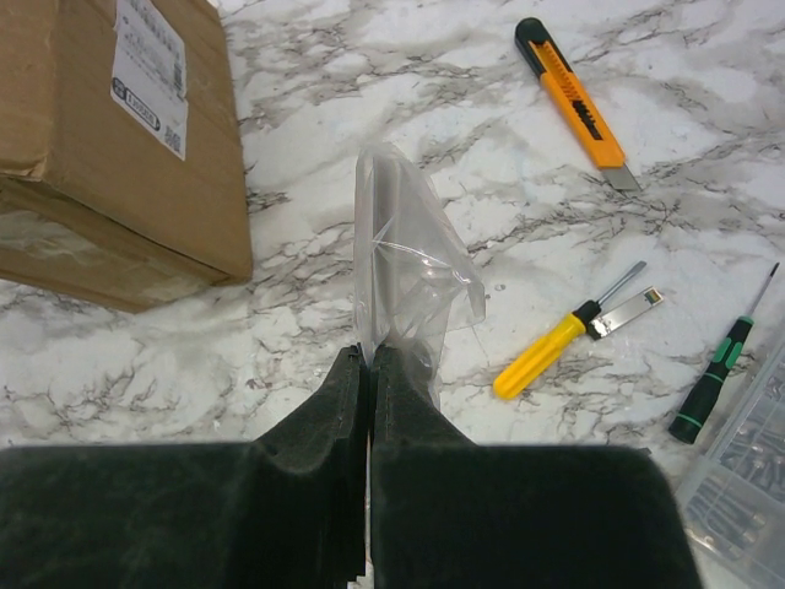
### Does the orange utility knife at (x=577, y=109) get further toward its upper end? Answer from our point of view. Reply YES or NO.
YES

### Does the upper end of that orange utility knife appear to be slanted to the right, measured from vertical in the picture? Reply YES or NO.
NO

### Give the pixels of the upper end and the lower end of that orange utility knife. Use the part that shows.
(x=520, y=21) and (x=632, y=193)

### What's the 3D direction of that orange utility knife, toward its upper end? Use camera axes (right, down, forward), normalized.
x=-0.41, y=-0.88, z=0.26

